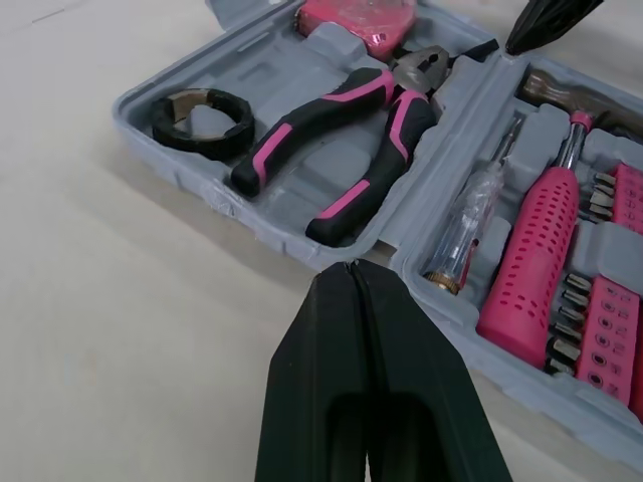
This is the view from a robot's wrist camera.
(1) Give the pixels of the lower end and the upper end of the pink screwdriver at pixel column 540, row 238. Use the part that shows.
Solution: column 500, row 354 and column 582, row 112
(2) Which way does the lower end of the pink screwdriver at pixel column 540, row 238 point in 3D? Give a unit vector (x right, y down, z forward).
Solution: [-0.53, 0.64, -0.55]
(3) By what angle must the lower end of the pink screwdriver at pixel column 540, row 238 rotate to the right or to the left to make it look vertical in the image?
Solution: Turn it to the right by 19°.
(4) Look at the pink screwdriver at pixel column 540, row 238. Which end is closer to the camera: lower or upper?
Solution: The lower end.
